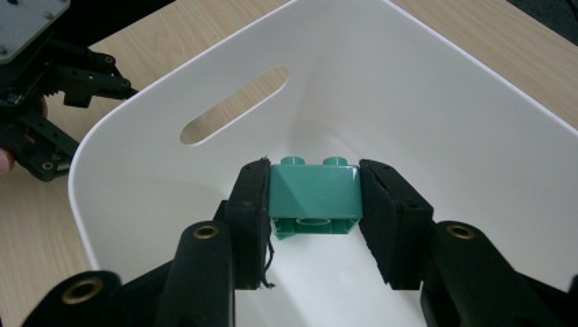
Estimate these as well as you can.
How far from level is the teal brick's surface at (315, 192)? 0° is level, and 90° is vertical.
6°
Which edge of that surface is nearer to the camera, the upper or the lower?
lower
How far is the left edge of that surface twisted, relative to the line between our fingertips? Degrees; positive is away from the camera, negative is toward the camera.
0
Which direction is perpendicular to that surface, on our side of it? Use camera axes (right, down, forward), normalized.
(0.01, -0.34, -0.94)
